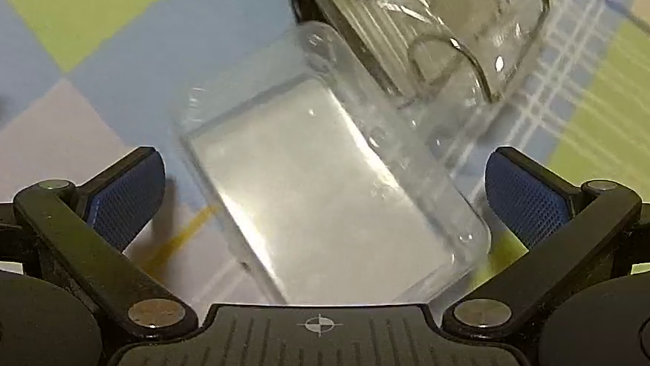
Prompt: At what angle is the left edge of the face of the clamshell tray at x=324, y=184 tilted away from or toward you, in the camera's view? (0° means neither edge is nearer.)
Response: toward by 6°

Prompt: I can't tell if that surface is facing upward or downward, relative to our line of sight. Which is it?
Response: up

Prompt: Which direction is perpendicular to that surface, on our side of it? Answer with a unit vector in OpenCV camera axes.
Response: [0.09, -0.32, -0.94]

